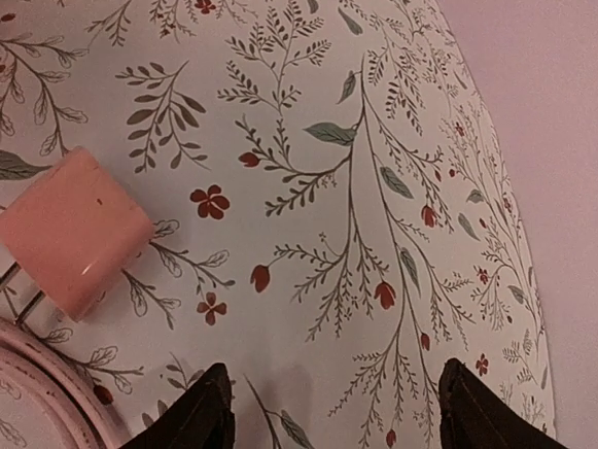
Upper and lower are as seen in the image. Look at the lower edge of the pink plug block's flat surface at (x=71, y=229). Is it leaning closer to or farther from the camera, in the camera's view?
closer

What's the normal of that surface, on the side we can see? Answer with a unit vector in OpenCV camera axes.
(0.52, -0.29, -0.80)

